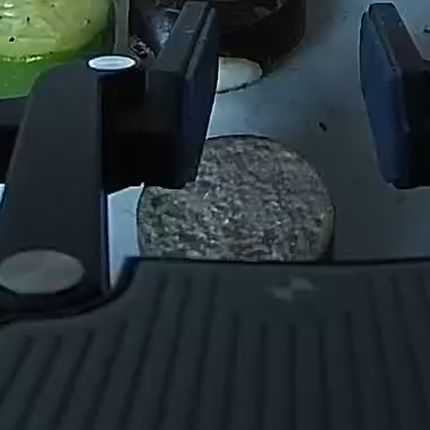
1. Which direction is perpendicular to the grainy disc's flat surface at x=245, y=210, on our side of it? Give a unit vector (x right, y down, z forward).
x=0.01, y=-0.52, z=-0.85
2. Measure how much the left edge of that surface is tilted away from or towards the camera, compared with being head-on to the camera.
3° towards.
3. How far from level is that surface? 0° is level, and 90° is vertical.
2°.
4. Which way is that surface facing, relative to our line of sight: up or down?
Up.
